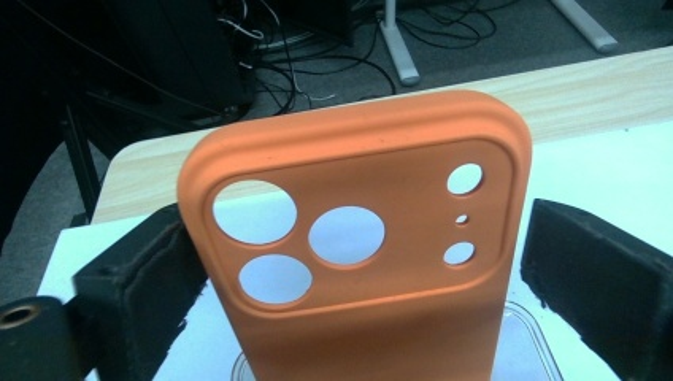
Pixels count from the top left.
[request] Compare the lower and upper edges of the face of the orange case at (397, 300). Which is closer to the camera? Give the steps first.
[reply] Normal (right, down, forward): [0.07, 0.50, -0.86]
Result: The upper edge.
